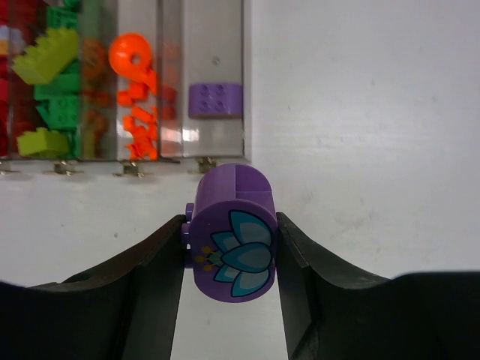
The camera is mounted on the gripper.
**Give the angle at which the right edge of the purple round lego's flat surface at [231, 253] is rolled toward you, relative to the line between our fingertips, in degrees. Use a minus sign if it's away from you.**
2

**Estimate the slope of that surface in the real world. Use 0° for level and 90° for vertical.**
28 deg

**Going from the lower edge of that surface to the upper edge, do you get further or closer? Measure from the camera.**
closer

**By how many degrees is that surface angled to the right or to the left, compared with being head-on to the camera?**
left by 5 deg

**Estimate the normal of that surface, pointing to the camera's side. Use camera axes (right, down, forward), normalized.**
(-0.04, 0.46, -0.89)

